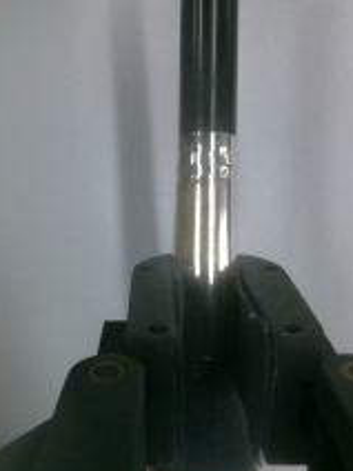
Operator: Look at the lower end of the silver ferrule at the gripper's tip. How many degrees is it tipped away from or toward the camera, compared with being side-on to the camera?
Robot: 2 degrees away
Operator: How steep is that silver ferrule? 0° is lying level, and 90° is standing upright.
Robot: 19 degrees
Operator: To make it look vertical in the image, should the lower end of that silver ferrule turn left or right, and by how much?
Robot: turn it 2 degrees right
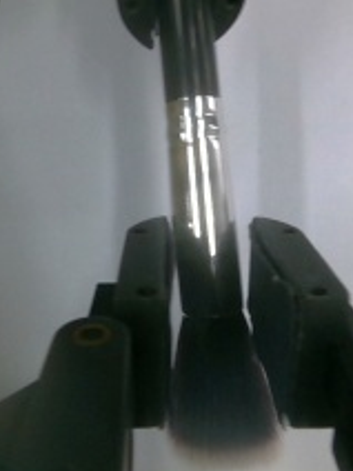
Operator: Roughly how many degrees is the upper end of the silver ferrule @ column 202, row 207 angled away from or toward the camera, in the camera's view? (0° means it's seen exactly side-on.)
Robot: 4 degrees away
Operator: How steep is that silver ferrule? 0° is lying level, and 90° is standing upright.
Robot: 5 degrees
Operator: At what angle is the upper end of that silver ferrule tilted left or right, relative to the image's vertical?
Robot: 7 degrees left
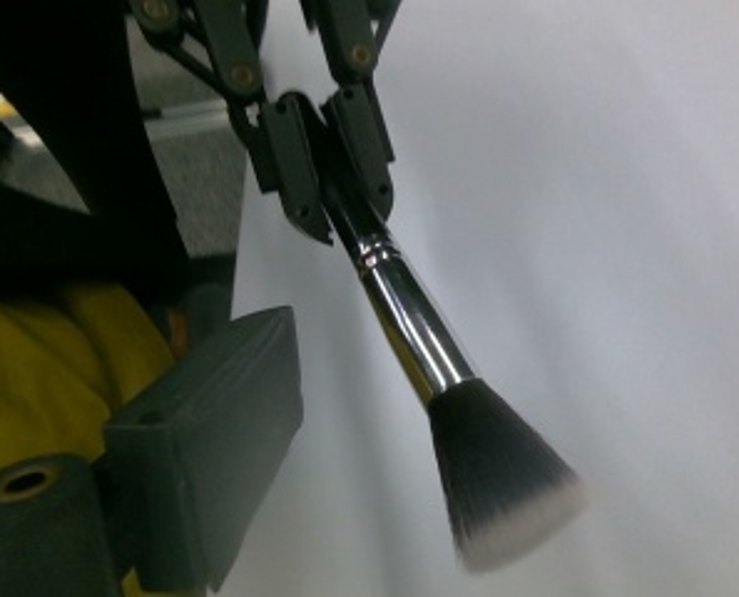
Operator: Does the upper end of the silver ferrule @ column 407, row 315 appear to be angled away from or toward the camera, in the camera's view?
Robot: away
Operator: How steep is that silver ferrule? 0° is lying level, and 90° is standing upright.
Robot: 4 degrees
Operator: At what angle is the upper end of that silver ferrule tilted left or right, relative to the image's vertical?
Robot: 28 degrees left
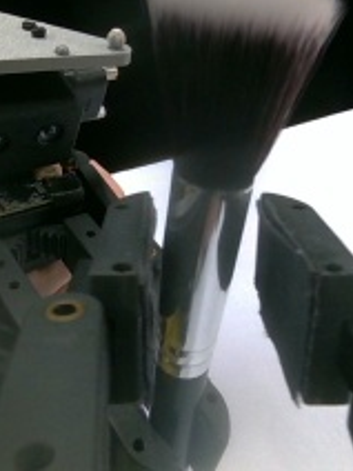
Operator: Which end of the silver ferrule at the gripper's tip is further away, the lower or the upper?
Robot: lower
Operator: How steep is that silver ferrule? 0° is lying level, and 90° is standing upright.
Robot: 73 degrees
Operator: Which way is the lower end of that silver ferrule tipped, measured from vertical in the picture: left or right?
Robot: left
